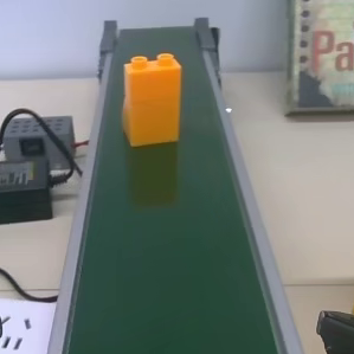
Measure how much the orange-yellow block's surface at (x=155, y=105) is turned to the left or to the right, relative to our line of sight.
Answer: 12 degrees to the right
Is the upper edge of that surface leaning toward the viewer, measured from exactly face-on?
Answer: yep
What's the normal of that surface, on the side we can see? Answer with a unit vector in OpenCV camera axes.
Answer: [0.22, 0.49, -0.84]
